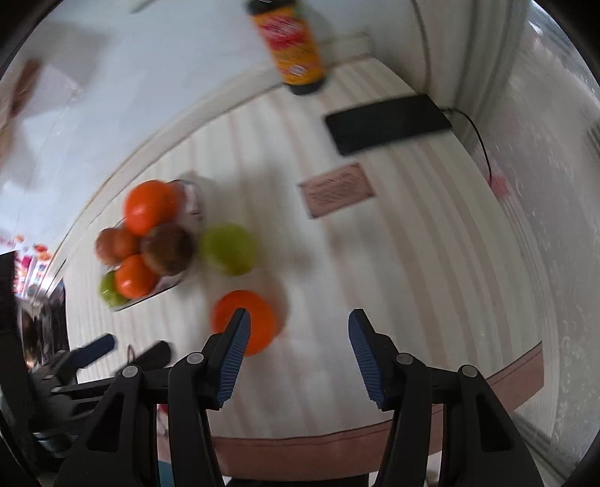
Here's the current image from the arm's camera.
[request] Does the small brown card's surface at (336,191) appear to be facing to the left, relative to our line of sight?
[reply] yes
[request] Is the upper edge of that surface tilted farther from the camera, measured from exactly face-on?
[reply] yes
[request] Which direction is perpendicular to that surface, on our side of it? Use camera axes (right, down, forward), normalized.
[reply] x=-0.28, y=-0.24, z=-0.93
